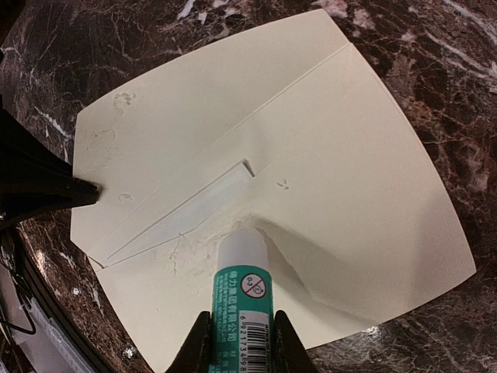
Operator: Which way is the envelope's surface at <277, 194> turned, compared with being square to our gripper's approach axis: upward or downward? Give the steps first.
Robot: Normal (right, down, forward): [-0.38, 0.13, -0.91]
Fingers: [-0.02, -0.43, 0.90]
Result: Up
